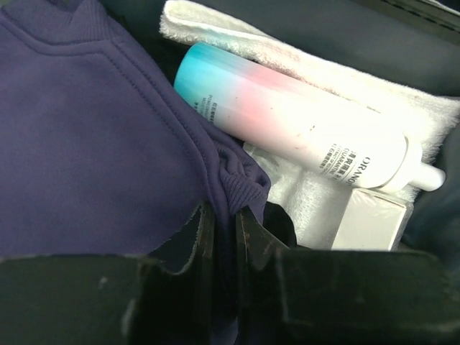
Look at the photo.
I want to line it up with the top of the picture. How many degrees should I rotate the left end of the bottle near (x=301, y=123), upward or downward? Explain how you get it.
Ends: left (x=178, y=71); right (x=441, y=184)
Result: Turn it 23 degrees down.

